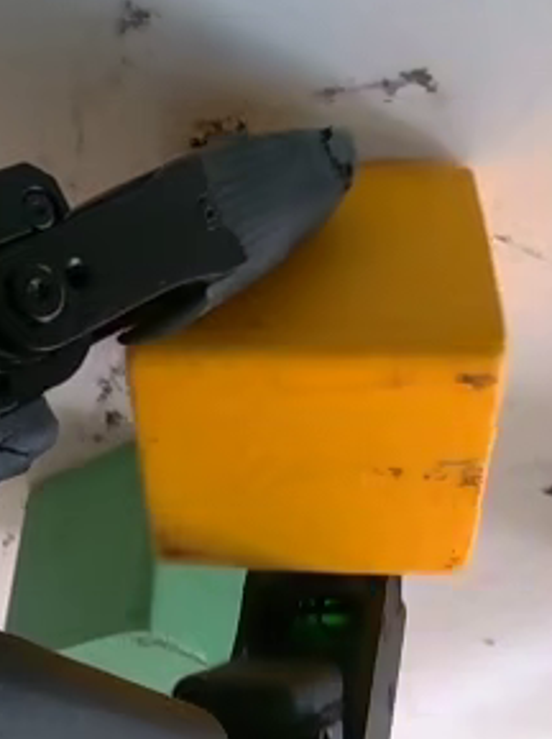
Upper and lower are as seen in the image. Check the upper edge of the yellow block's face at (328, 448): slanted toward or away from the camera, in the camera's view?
toward

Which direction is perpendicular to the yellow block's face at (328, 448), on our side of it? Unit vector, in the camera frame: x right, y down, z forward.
(-0.02, 0.61, -0.79)

